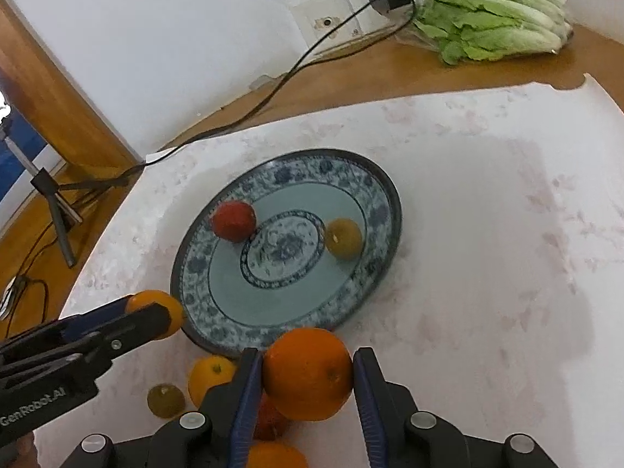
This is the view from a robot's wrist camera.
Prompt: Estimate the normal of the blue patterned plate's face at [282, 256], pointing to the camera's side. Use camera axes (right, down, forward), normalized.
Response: [-0.37, -0.60, -0.71]

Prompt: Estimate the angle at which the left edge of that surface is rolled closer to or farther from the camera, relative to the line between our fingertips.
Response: 22 degrees farther from the camera

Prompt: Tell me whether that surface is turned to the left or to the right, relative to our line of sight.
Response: to the left

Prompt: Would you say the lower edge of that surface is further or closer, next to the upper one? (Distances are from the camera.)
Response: closer

